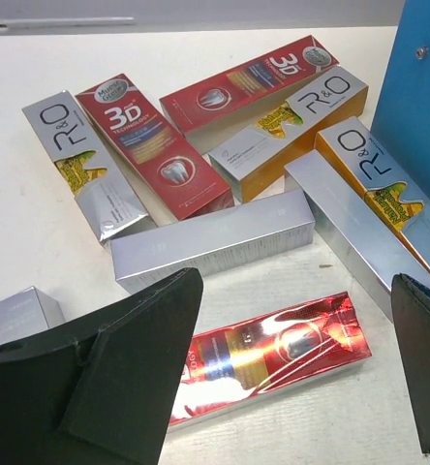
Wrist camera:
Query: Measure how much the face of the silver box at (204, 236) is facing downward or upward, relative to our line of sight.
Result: 26 deg upward
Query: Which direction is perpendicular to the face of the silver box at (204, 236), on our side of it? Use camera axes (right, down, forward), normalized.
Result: [-0.15, -0.44, -0.89]
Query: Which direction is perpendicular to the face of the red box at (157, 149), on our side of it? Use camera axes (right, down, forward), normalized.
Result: [-0.17, -0.47, -0.87]
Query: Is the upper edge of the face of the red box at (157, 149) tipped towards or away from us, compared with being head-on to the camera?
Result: away from us
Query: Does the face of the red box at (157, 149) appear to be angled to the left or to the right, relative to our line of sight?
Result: to the left
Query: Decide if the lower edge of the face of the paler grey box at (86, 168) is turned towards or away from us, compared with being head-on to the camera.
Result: towards us
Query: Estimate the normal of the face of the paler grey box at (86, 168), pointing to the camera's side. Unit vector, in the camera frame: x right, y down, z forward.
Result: [-0.19, -0.46, -0.87]
